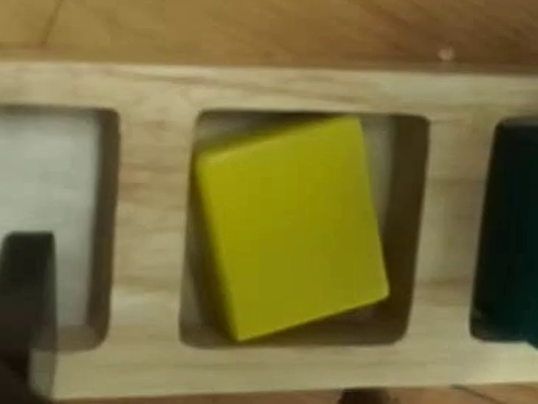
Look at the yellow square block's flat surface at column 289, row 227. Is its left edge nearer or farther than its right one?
nearer
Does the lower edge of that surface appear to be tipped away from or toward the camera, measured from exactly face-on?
away
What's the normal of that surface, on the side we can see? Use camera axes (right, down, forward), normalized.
(0.29, 0.25, -0.93)
